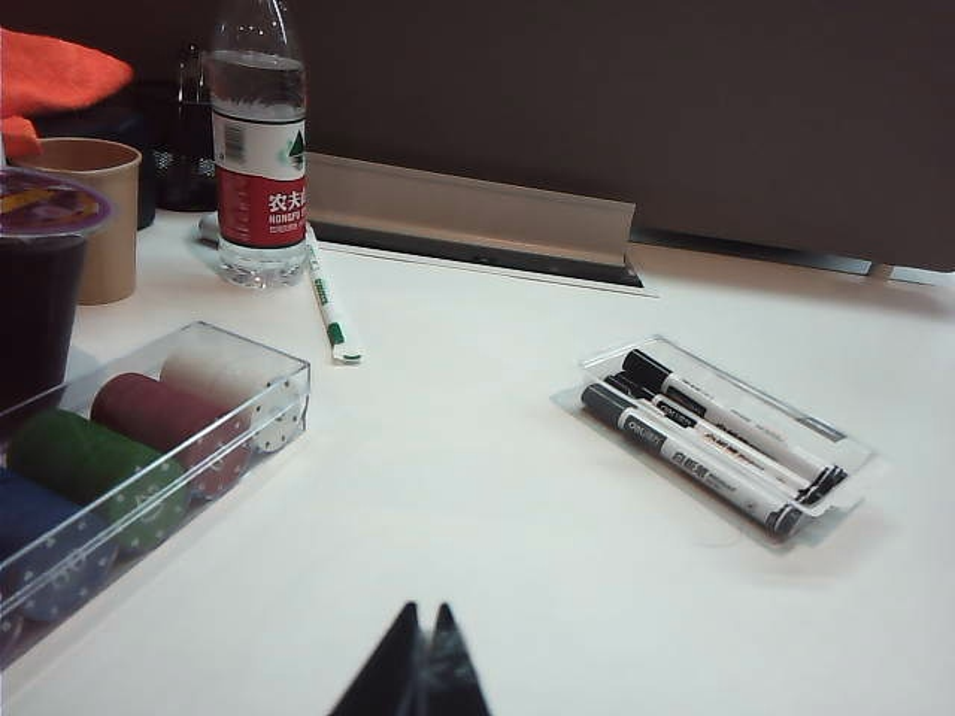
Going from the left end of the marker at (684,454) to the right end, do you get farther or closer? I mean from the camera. closer
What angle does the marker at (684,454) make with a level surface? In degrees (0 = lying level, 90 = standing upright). 1 degree
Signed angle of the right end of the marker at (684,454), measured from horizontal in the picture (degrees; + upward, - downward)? -33
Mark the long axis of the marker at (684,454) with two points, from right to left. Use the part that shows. (795,527) and (585,388)
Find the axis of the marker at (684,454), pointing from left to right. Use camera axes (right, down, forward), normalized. [0.64, 0.46, -0.61]
